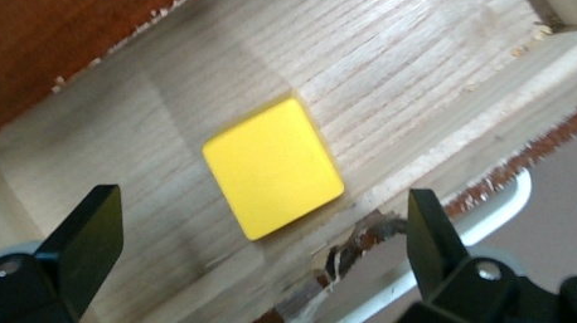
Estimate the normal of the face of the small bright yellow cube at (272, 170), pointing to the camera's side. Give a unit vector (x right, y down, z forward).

(-0.04, 0.22, -0.97)

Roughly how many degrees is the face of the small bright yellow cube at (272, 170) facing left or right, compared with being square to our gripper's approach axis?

Left by 1 degree

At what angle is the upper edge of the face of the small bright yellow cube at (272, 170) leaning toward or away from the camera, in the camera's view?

Toward the camera by 14 degrees

